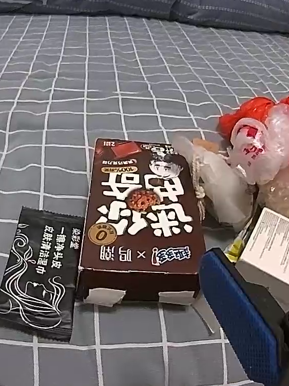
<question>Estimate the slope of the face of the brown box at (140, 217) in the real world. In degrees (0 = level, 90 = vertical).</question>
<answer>2°</answer>
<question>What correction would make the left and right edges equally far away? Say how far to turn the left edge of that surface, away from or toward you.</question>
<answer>turn it 10° away from me</answer>
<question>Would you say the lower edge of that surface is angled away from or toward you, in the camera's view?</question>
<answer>toward me</answer>
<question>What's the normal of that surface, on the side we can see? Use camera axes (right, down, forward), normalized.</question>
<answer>x=0.13, y=-0.70, z=-0.70</answer>
